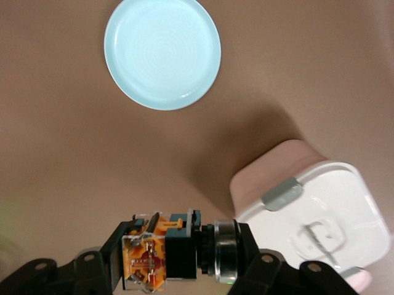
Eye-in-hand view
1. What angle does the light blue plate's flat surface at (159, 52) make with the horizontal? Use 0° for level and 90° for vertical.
1°
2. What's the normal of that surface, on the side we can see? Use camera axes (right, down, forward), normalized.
[0.12, 0.47, -0.87]
